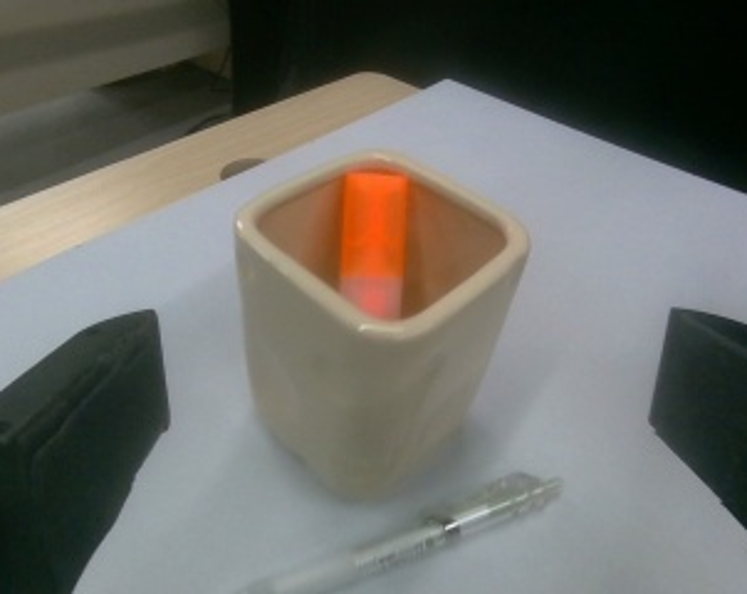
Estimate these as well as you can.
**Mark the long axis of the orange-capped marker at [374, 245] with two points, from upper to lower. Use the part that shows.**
[378, 172] and [370, 317]

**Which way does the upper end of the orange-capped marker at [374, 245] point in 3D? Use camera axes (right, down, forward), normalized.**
[0.06, -1.00, -0.05]

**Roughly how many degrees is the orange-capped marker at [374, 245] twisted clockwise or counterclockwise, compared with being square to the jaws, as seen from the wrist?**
clockwise by 3 degrees

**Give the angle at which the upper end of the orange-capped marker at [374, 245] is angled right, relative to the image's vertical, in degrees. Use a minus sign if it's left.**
3

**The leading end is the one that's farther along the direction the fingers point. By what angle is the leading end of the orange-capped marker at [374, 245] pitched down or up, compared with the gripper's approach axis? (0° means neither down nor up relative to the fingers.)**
up by 75 degrees

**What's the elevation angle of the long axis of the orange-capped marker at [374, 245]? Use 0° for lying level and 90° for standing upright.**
49 degrees

